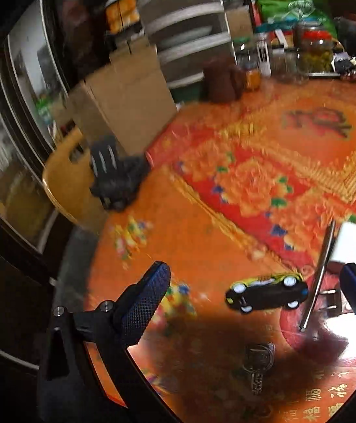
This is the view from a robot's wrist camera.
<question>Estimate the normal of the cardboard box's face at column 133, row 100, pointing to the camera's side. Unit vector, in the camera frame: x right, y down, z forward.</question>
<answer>(0.81, 0.06, -0.59)</answer>
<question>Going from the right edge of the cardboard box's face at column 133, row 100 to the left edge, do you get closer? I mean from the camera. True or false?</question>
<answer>true</answer>
